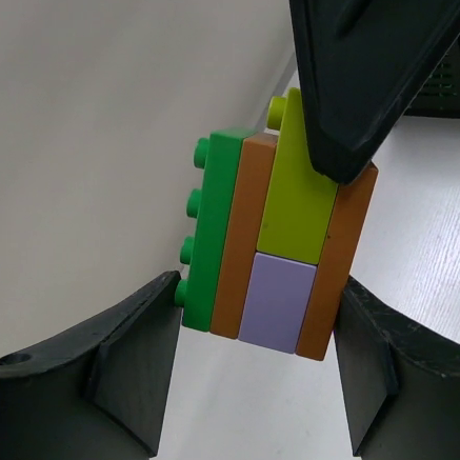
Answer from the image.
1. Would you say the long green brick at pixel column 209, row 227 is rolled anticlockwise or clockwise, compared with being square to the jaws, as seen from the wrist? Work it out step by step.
Ends: upper column 224, row 125; lower column 193, row 329
Axis, lower to upper (right, down, forward): (0.16, -0.93, -0.32)
Fingers: (0.06, -0.77, 0.64)
Result: clockwise
